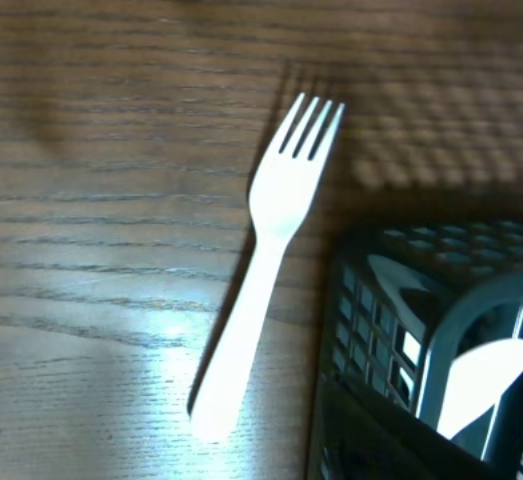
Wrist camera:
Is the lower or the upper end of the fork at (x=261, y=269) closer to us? The upper end.
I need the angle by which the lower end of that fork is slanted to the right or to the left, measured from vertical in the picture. To the left by 17 deg.
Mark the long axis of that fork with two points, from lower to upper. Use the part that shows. (x=207, y=441) and (x=315, y=96)
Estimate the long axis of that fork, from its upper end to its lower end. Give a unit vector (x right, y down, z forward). x=-0.28, y=0.93, z=0.26
